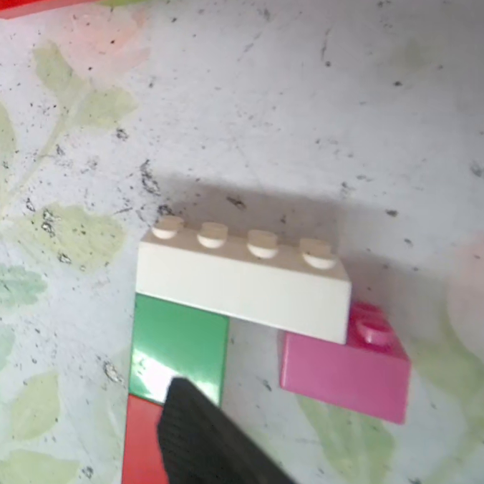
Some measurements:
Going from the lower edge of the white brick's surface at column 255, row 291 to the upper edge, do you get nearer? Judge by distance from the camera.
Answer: Yep.
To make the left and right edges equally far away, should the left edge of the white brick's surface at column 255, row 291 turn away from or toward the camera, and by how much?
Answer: Turn it 3 degrees toward the camera.
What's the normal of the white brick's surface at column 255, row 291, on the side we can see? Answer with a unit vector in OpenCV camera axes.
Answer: (-0.05, 0.25, -0.97)
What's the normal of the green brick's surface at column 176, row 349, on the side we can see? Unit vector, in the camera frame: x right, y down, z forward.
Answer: (-0.06, 0.25, -0.97)
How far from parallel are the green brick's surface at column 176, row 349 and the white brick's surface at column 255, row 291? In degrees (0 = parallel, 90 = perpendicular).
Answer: 0 degrees.
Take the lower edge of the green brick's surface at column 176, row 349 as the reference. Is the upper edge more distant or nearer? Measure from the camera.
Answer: Nearer.
